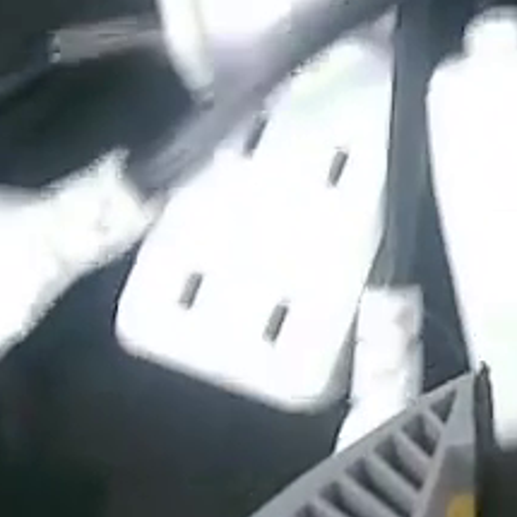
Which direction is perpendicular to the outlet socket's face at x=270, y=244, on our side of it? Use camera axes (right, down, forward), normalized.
x=-0.32, y=-0.14, z=-0.94
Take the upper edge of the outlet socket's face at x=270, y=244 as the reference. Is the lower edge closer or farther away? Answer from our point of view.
closer
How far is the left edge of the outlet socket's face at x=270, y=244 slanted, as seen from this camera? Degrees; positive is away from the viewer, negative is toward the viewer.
18
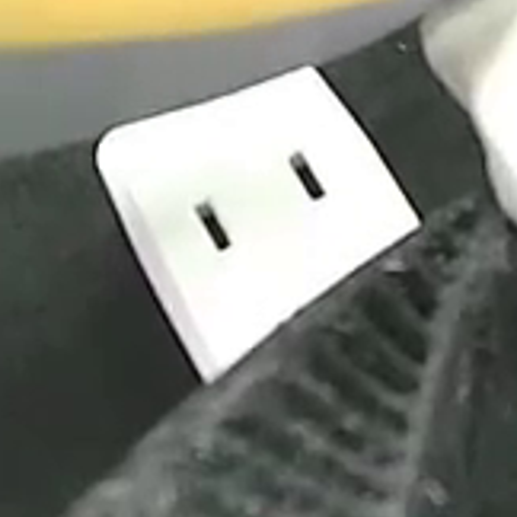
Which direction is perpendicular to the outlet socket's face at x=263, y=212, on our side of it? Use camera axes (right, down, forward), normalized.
x=-0.07, y=-0.34, z=-0.94
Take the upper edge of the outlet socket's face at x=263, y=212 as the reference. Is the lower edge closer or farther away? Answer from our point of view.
closer
